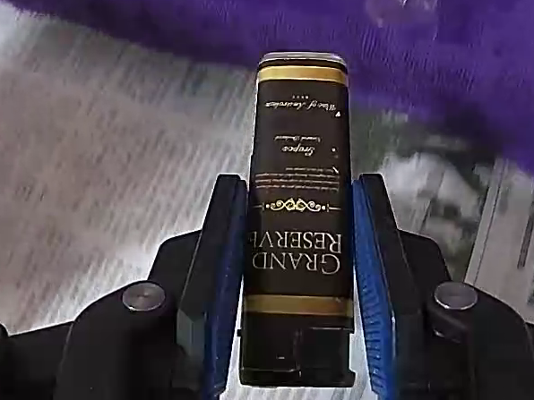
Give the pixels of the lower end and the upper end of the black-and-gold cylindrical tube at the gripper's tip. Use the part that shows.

300,387 and 300,52

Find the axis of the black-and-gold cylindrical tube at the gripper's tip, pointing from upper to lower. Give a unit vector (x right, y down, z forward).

(-0.02, 0.97, -0.23)

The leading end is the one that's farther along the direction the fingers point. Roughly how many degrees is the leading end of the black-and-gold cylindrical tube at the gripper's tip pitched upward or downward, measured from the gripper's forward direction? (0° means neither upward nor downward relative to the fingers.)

47° upward

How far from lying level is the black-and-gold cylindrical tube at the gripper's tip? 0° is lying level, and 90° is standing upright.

5°

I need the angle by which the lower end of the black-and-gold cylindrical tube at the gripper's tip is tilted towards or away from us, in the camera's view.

12° towards us

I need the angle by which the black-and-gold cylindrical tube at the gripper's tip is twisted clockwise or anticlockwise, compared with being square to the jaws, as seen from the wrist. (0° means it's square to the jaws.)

0°

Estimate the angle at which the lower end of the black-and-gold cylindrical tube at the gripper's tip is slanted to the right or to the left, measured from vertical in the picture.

0°

